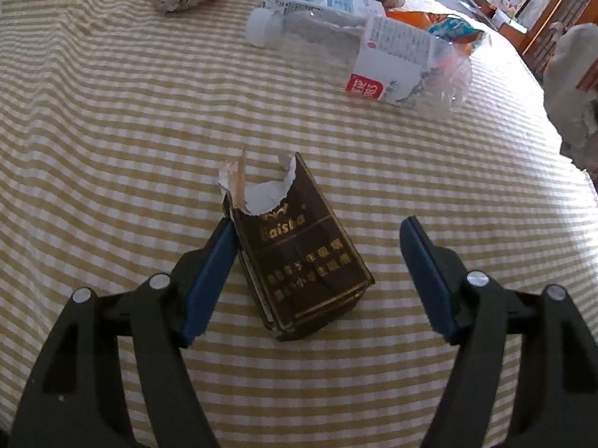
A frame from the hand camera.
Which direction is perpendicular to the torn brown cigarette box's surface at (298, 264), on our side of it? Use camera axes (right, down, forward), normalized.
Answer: x=0.04, y=-0.38, z=-0.92
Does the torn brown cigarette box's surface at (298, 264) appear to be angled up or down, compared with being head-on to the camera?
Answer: up
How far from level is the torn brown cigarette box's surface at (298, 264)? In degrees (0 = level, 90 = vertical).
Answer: 9°
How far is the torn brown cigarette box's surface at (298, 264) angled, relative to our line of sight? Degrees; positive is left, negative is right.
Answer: -2
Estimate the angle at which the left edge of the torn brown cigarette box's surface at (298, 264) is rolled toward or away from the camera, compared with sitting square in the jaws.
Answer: 5° toward
